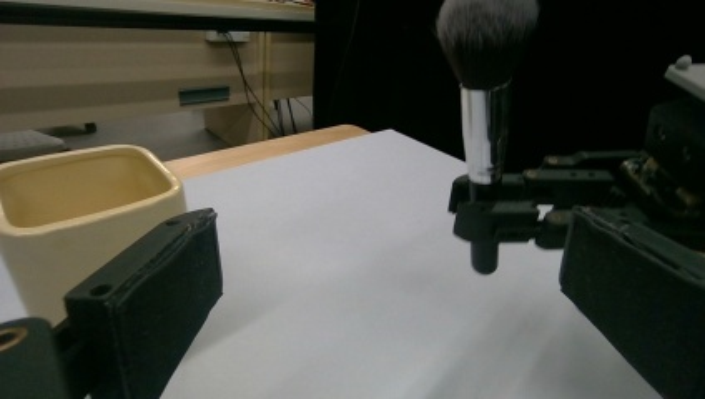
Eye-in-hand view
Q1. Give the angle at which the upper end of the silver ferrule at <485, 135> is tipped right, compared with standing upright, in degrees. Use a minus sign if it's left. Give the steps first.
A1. Ends: upper <485, 85>; lower <484, 183>
Axis, lower to upper (right, down, forward): [-0.23, -0.71, -0.66]
Up: [0.13, -0.86, -0.50]
Result: -15

